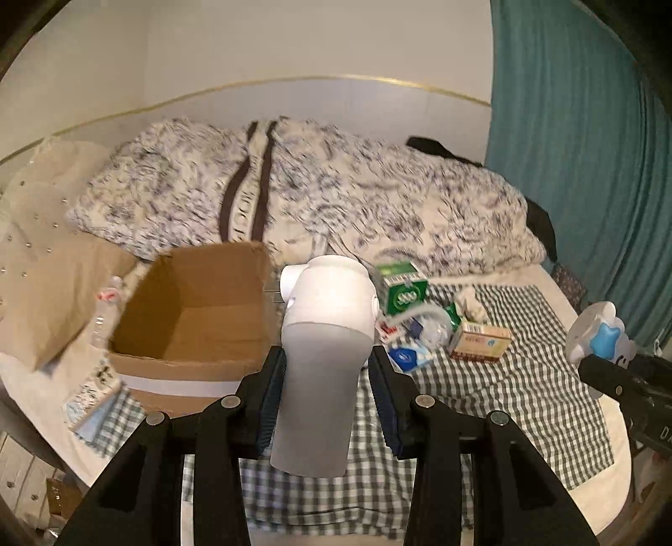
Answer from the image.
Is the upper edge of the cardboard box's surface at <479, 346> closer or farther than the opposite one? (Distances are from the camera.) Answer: Closer.
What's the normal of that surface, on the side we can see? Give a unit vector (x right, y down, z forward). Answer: (-0.25, 0.55, -0.80)
